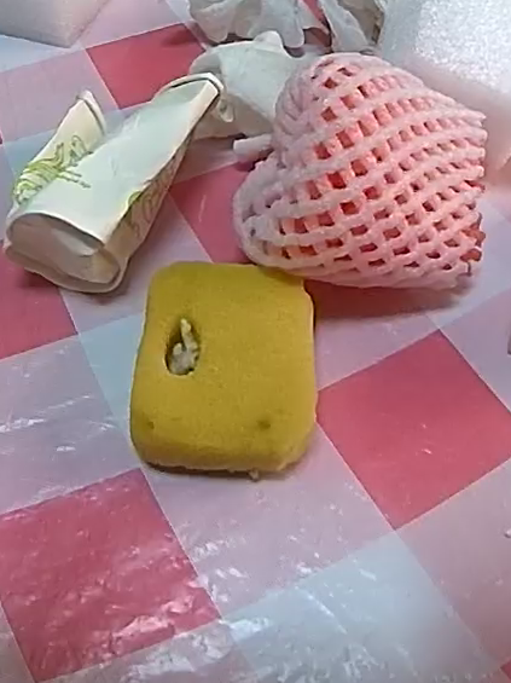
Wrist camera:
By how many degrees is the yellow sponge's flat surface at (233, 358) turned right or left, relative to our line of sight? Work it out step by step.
Normal (right, down, forward): (0.06, -0.50, -0.86)
Result: 2 deg right
